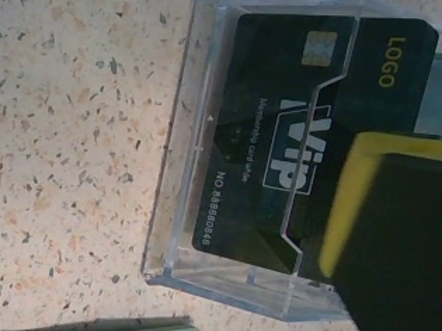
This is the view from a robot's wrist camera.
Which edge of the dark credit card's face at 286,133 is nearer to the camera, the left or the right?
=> the right edge
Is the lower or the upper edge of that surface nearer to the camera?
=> the lower edge
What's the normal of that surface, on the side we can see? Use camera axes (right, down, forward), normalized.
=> (-0.31, -0.10, -0.94)
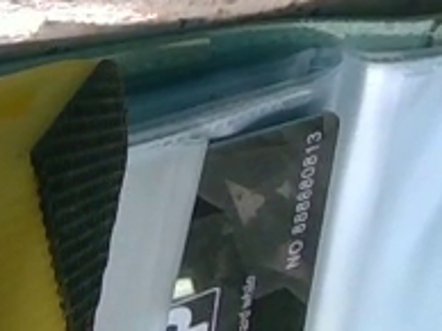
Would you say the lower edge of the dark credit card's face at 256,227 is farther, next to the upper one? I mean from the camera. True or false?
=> true
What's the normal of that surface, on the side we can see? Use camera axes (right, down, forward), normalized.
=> (0.51, 0.58, -0.63)
